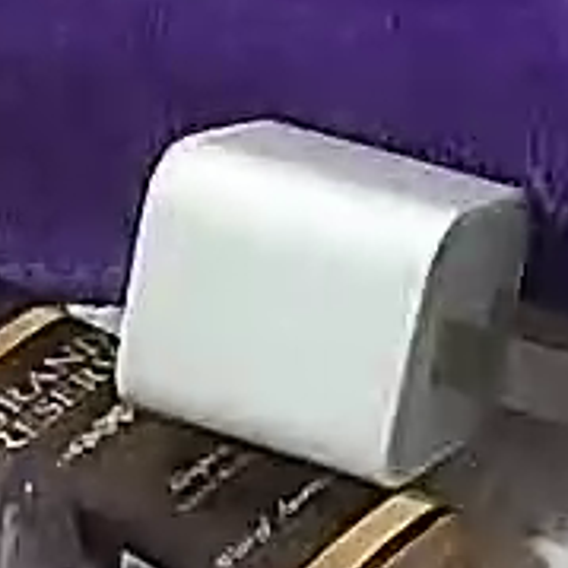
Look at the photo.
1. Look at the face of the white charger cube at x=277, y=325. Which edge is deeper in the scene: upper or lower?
The lower edge.
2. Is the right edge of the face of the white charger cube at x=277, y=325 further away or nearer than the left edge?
Nearer.
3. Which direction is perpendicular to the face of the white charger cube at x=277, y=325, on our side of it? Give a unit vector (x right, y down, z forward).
[-0.42, 0.13, -0.90]
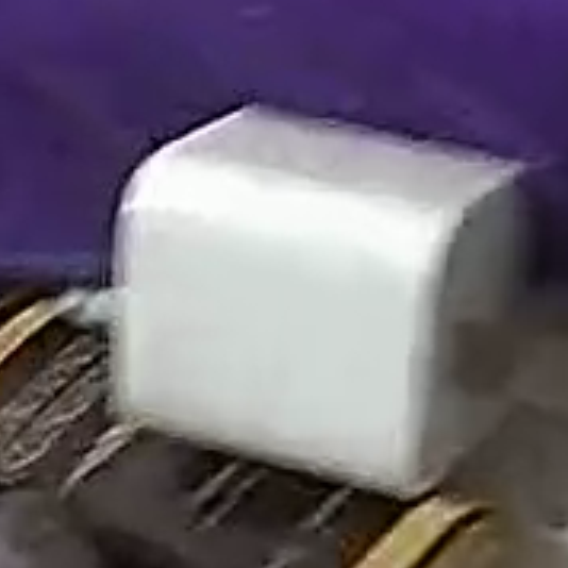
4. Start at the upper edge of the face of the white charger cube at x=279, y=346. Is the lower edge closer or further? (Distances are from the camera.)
Further.
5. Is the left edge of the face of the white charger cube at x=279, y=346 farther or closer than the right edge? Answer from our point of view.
Farther.
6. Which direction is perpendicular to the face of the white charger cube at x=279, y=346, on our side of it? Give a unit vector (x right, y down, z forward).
[-0.44, 0.28, -0.85]
